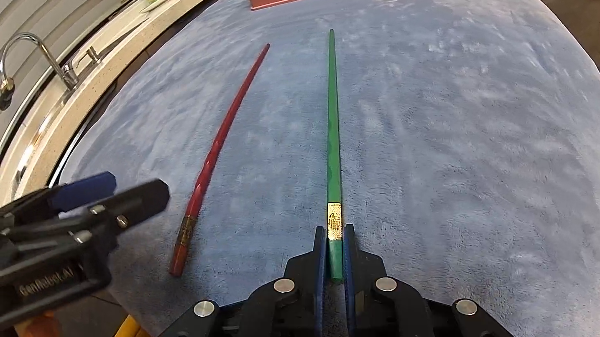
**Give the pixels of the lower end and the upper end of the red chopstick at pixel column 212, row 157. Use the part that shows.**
column 174, row 277 and column 268, row 44

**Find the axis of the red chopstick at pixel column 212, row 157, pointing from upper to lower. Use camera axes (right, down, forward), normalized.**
(-0.17, 0.83, -0.53)

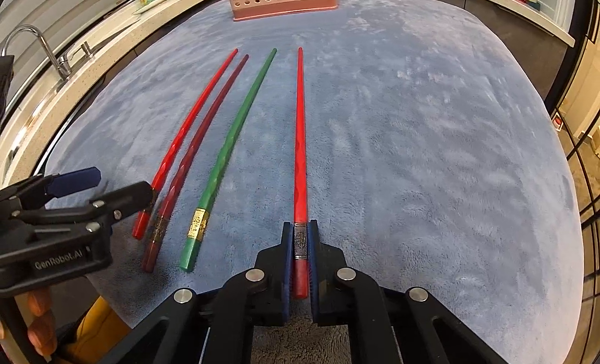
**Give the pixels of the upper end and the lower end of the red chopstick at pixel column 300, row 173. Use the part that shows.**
column 300, row 47 and column 301, row 299

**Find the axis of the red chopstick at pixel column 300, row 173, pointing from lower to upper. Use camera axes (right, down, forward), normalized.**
(0.00, -0.84, 0.54)

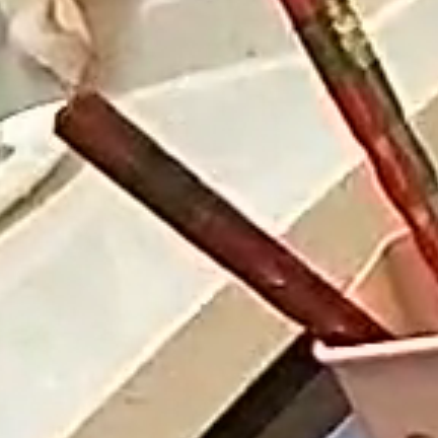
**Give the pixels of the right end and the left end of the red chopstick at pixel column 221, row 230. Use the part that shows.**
column 382, row 355 and column 62, row 104

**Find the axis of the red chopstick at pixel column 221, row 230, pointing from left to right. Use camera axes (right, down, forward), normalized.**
(0.77, 0.58, 0.26)

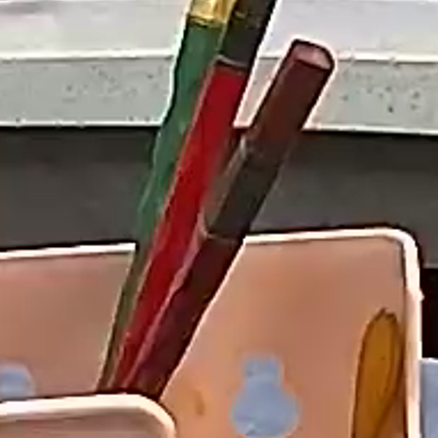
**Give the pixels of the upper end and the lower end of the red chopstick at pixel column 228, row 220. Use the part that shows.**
column 319, row 45 and column 140, row 397

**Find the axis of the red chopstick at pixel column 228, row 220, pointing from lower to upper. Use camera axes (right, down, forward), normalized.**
(0.36, -0.73, -0.58)

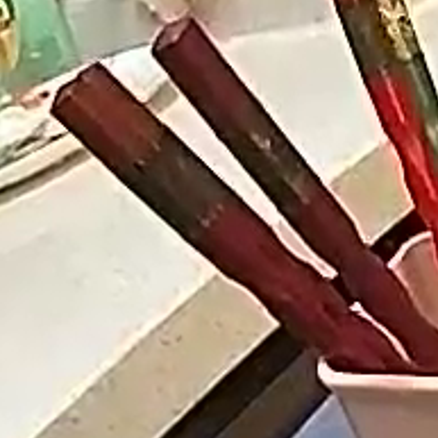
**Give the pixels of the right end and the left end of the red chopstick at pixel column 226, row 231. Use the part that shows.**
column 393, row 380 and column 65, row 79

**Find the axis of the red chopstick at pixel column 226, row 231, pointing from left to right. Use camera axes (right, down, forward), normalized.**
(0.73, 0.63, 0.26)

